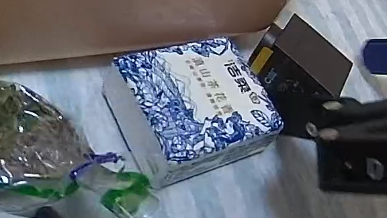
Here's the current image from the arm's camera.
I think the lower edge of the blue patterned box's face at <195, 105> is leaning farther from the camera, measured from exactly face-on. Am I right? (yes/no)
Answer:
No
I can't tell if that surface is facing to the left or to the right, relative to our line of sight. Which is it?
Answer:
Right
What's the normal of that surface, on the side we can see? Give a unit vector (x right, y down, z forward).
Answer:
[0.46, -0.52, -0.71]
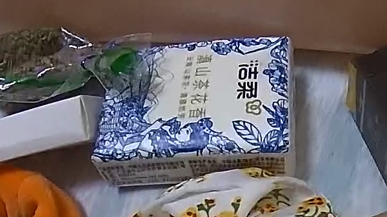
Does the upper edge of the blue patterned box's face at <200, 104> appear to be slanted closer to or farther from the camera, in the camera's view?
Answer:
Farther
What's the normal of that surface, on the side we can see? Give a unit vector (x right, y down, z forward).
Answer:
[-0.22, -0.58, -0.78]
